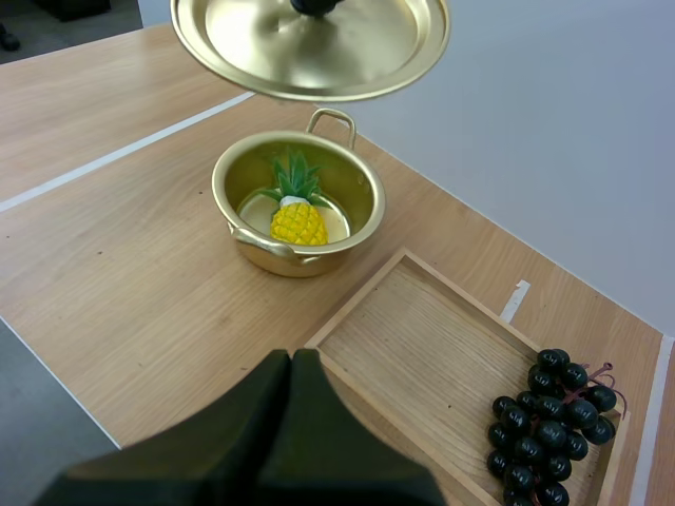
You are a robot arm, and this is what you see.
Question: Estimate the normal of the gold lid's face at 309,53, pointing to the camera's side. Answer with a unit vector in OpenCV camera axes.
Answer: (0.08, -0.38, -0.92)

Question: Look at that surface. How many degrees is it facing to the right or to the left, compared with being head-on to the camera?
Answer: 3° to the right

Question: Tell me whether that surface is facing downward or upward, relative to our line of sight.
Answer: upward

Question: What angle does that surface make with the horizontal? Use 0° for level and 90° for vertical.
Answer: 17°

